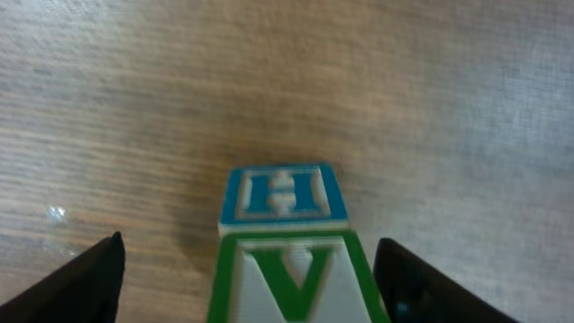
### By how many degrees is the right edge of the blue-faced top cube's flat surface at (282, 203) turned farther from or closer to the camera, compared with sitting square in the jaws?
closer by 3 degrees

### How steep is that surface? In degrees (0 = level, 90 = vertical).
88 degrees

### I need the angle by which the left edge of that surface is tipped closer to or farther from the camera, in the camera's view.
farther by 1 degree

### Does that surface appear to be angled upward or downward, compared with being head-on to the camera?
up

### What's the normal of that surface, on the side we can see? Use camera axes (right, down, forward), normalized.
[-0.01, -0.88, -0.47]

